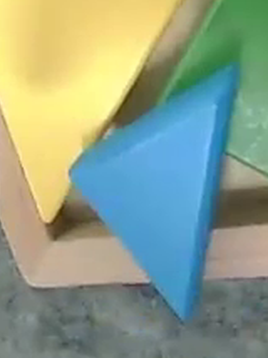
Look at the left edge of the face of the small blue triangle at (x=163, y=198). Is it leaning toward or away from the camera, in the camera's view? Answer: away
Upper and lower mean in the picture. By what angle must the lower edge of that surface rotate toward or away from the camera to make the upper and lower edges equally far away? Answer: turn it 30 deg toward the camera
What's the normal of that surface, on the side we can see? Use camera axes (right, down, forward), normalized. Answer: (-0.31, 0.45, -0.84)
